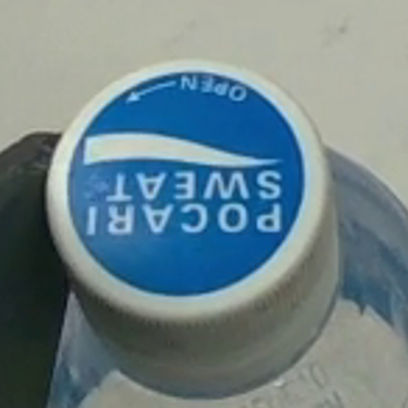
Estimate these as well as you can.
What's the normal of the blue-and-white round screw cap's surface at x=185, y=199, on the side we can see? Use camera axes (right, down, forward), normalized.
x=-0.13, y=-0.35, z=-0.93
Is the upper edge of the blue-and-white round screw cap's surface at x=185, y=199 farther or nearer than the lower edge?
Farther.
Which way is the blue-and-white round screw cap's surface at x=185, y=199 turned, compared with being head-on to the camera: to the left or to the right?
Left.
